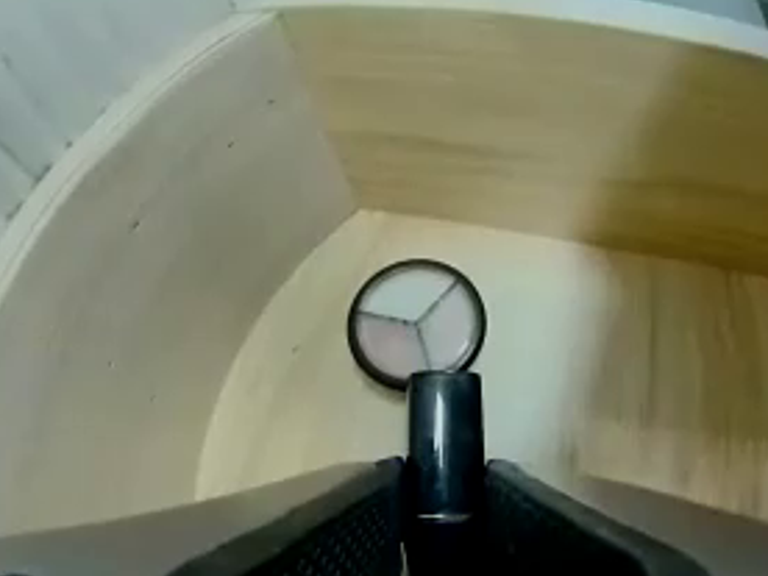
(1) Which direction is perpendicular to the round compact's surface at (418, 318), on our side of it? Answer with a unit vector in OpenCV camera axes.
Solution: (-0.23, -0.35, -0.91)
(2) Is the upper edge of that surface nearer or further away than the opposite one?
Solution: Further away
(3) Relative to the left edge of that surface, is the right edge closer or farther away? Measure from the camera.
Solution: Closer
